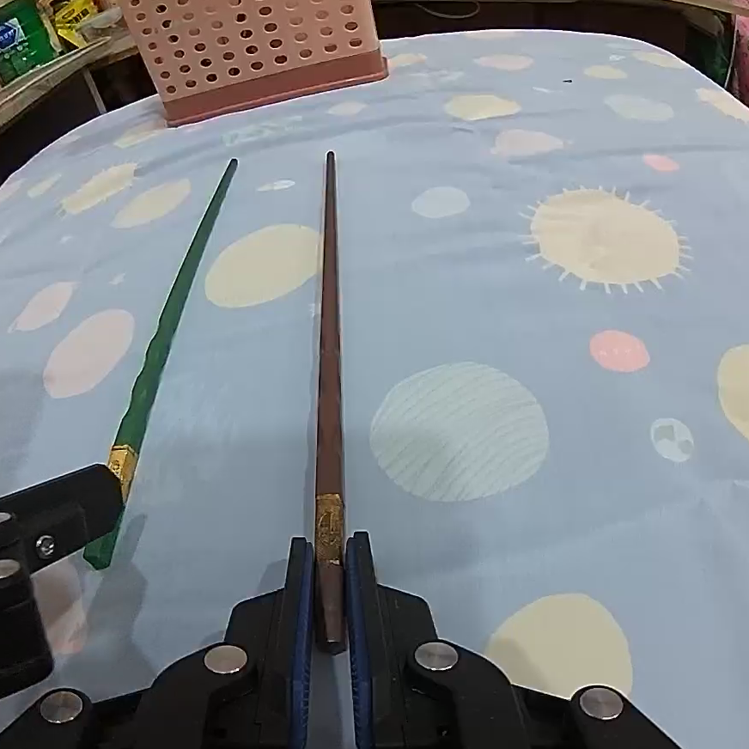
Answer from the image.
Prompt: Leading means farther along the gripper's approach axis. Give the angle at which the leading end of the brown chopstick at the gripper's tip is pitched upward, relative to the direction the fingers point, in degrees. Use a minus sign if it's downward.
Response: 37

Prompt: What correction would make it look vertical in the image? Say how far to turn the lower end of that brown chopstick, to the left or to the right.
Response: 0 deg

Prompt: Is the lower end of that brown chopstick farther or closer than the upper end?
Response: Closer

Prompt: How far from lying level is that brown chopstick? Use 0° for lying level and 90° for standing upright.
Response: 1 deg

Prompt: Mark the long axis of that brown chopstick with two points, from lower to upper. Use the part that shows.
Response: [330, 652] and [329, 152]

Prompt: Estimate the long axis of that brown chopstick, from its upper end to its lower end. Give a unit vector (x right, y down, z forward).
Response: (0.06, 0.73, -0.68)

